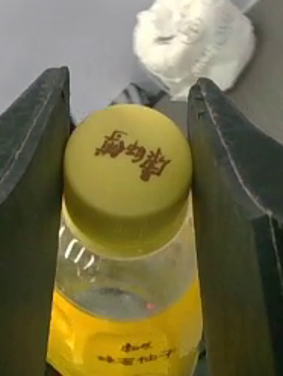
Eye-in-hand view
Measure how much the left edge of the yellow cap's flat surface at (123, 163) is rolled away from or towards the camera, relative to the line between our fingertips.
3° towards
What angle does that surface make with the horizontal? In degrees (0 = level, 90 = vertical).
49°
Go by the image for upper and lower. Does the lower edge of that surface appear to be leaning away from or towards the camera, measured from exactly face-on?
Towards
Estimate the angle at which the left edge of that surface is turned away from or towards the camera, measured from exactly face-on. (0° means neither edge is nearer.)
3° towards
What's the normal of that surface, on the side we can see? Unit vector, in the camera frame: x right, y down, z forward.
(0.07, -0.37, -0.93)
